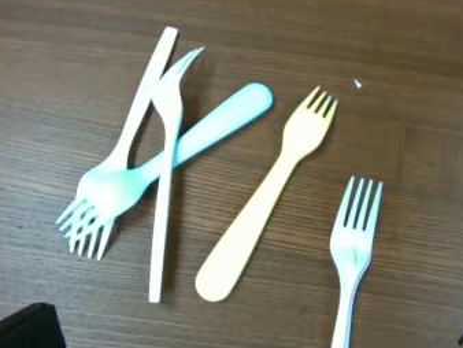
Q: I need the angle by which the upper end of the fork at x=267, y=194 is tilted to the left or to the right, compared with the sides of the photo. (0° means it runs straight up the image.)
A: To the right by 31°.
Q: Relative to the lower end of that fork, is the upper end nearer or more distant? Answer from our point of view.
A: More distant.
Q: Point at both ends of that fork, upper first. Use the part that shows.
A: x=328, y=92 and x=205, y=298
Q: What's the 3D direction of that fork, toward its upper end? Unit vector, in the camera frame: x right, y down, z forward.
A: [0.52, -0.82, 0.25]
